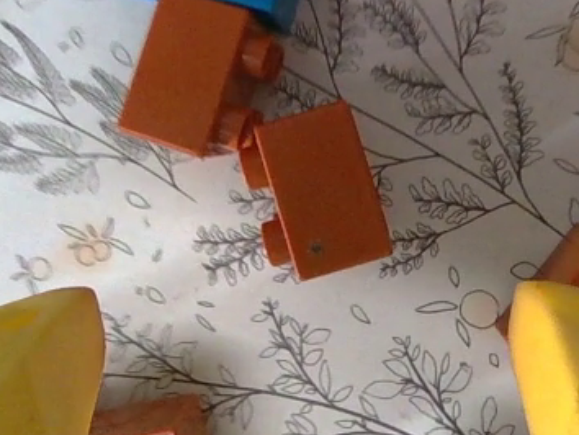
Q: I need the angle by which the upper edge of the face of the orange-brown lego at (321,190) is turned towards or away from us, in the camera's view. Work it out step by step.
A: Normal (right, down, forward): x=-0.12, y=0.12, z=-0.99
Result: 4° towards
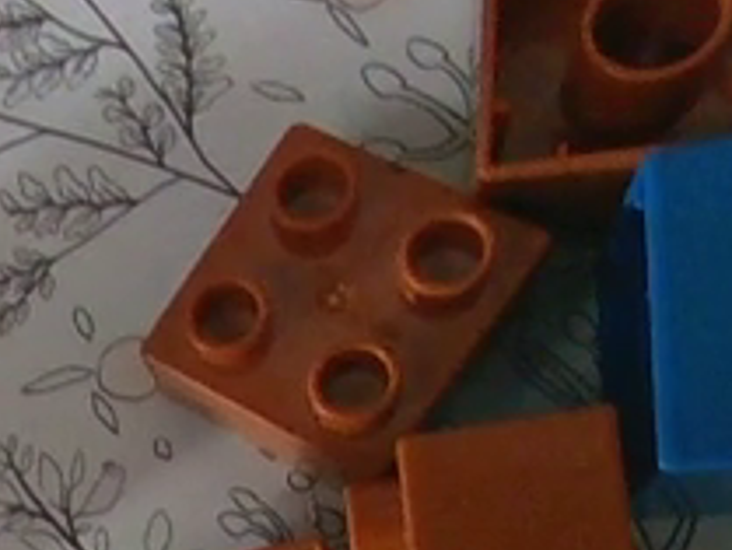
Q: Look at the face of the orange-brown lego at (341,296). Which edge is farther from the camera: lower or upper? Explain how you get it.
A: Normal (right, down, forward): x=-0.04, y=-0.31, z=-0.95
Result: Upper
